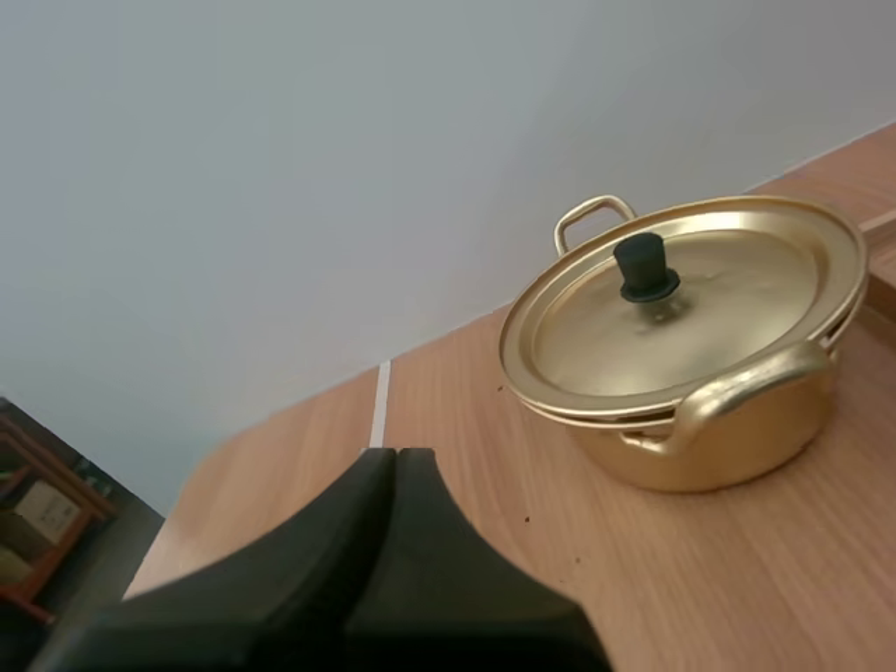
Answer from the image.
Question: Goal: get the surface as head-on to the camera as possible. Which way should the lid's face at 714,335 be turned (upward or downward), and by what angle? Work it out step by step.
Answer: Normal (right, down, forward): x=-0.49, y=-0.78, z=-0.40
Result: Turn it 53 degrees down

